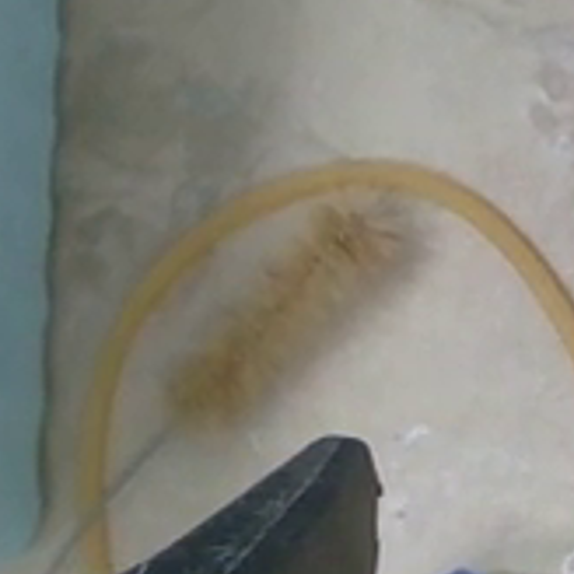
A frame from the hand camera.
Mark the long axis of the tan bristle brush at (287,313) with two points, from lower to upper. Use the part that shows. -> (177,425) and (393,204)
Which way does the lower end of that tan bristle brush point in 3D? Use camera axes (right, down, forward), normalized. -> (-0.68, 0.71, 0.18)
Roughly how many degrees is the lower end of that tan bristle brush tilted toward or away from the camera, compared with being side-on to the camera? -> away from the camera by 11 deg
